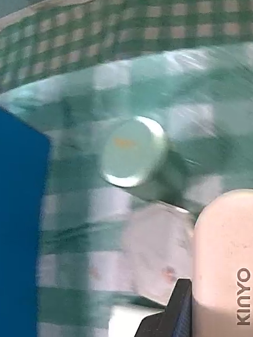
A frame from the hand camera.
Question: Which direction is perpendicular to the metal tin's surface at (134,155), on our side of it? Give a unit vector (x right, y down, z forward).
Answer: [-0.37, -0.27, -0.89]

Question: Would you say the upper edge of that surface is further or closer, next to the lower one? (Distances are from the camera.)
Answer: Further

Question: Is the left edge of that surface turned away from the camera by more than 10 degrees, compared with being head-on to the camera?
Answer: Yes

